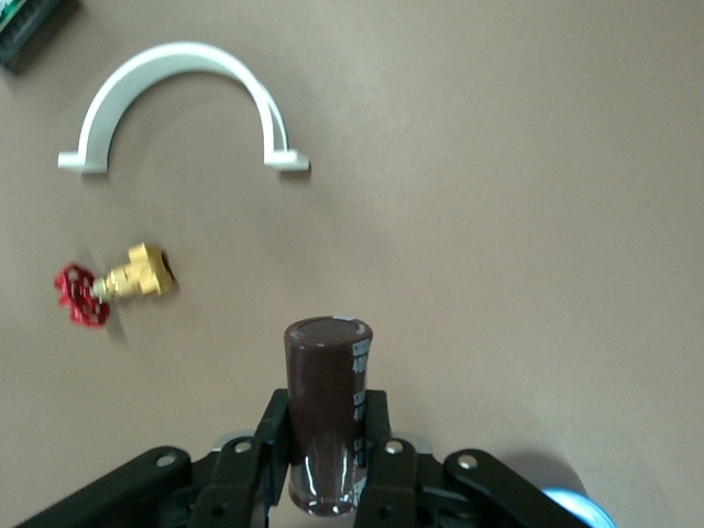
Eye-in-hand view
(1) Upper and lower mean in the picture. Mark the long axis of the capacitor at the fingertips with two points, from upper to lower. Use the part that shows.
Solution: 325,316 and 330,516
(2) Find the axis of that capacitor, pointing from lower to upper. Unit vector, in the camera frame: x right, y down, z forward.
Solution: x=-0.02, y=-0.99, z=-0.11
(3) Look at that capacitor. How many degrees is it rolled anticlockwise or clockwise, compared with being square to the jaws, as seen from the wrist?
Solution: 0 degrees
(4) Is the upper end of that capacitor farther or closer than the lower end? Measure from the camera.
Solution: closer
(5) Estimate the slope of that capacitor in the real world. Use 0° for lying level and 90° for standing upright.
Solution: 8 degrees
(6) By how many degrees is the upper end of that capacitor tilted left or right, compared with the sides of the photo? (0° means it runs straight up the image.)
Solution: 1 degree left
